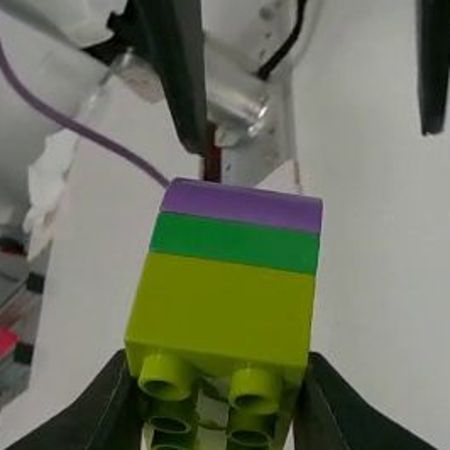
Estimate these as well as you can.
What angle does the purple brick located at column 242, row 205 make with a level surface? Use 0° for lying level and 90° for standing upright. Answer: 53°
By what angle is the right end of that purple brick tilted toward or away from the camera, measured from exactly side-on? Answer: 3° toward
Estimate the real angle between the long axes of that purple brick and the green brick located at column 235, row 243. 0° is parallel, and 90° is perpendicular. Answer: 0°
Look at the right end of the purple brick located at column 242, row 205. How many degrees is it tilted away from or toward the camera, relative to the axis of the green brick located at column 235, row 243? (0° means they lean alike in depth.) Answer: 0°
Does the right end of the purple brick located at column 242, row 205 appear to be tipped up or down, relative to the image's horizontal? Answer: down
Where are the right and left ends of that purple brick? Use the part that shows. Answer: column 322, row 216 and column 162, row 193
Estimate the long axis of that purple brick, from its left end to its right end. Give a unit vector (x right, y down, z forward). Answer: (0.99, 0.14, -0.07)
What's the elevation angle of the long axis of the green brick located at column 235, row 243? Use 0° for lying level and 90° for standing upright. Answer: 52°
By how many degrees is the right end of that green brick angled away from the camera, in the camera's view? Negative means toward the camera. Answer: -3
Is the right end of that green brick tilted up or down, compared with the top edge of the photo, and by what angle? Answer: 8° down
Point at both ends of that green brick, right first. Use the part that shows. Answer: column 318, row 254 and column 152, row 231
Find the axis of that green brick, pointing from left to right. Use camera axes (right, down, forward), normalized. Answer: (0.99, 0.13, -0.08)
